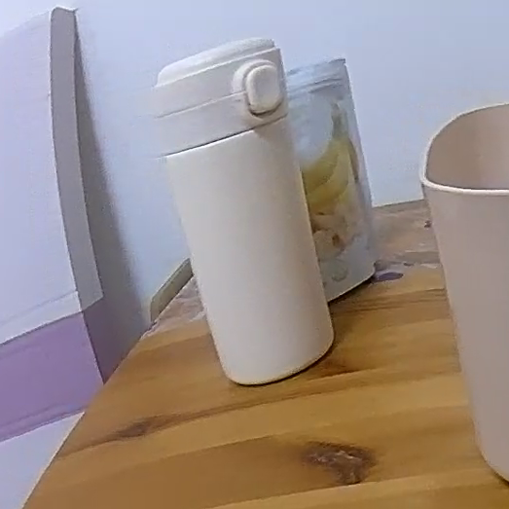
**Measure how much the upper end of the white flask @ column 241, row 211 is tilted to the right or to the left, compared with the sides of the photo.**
left by 11 deg

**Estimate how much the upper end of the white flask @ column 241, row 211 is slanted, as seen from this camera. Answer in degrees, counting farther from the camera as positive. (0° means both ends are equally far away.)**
-16

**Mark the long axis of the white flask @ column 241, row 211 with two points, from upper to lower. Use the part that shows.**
column 215, row 47 and column 280, row 377

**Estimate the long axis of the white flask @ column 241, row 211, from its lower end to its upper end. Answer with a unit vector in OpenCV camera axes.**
(-0.25, -0.92, -0.31)

